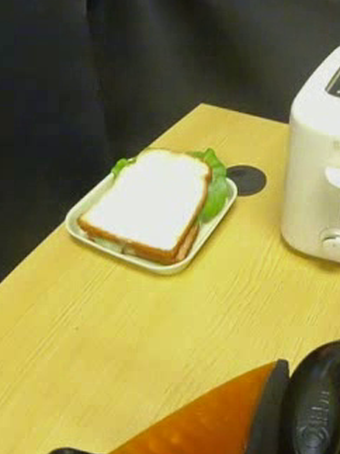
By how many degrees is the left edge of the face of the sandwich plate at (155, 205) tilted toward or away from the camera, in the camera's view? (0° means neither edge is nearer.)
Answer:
10 degrees away
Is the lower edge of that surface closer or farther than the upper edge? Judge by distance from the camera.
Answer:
closer
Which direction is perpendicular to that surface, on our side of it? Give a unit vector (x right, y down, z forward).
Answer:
(-0.12, -0.60, -0.79)
